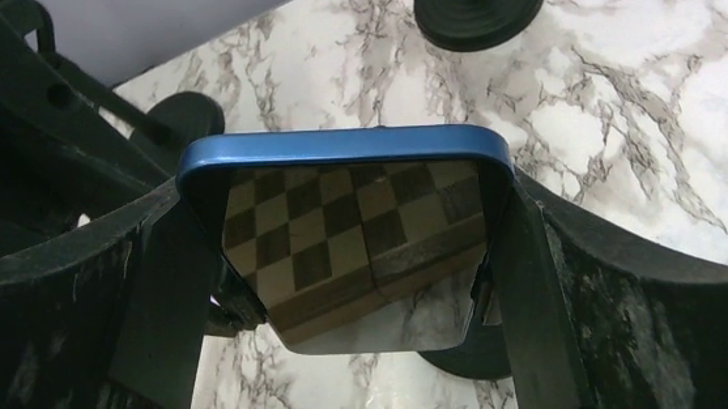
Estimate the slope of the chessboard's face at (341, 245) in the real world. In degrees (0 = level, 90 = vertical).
83 degrees.
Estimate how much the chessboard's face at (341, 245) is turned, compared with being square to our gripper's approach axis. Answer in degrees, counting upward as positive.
2
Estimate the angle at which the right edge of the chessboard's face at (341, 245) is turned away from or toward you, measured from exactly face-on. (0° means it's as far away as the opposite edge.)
Toward by 3 degrees.
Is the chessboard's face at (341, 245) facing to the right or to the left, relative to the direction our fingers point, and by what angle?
Right by 1 degree.
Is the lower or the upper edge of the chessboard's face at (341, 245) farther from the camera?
Lower.
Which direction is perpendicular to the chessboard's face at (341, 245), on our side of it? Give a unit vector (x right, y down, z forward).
(0.00, 0.86, -0.50)
